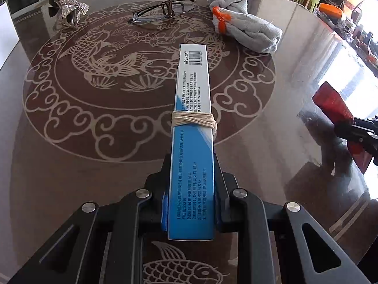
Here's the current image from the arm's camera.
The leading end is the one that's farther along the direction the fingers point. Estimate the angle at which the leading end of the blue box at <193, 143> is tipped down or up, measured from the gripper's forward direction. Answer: Up by 39°
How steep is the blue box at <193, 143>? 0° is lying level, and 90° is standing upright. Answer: 0°
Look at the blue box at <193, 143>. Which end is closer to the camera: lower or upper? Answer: The lower end
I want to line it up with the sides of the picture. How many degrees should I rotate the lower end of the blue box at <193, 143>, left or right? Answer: Turn it right by 1°
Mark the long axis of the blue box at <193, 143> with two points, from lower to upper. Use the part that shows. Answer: <191, 241> and <194, 44>
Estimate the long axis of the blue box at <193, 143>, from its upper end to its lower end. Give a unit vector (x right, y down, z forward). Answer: (-0.02, 0.90, -0.44)
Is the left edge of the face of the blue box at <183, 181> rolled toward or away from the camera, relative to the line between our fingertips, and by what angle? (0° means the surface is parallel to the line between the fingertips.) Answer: Away from the camera by 1°
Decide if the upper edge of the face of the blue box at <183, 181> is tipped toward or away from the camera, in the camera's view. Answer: Away from the camera
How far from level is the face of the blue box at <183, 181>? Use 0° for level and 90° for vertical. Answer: 6°
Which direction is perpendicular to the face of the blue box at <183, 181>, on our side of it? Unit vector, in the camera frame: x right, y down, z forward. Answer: (0.00, -0.44, -0.90)
